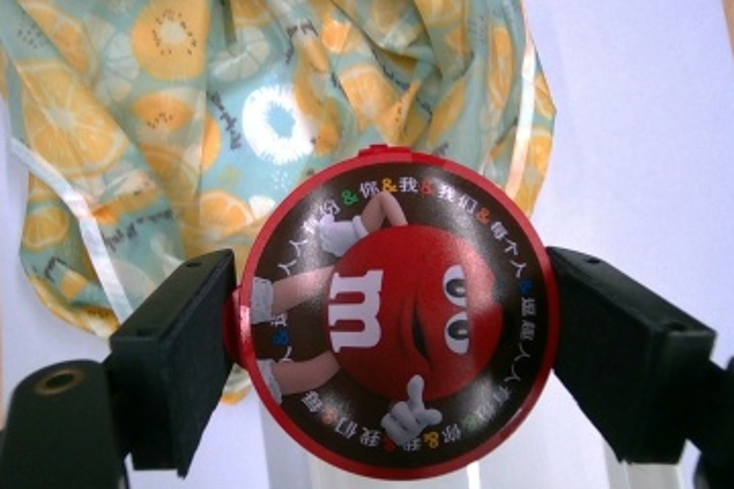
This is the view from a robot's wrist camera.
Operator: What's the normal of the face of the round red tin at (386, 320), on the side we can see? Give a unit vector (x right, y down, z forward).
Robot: (0.07, -0.01, -1.00)
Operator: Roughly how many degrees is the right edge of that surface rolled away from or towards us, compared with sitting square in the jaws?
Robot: Away by 1°.
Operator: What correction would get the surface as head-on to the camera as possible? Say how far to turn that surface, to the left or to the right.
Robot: Turn it left by 6°.
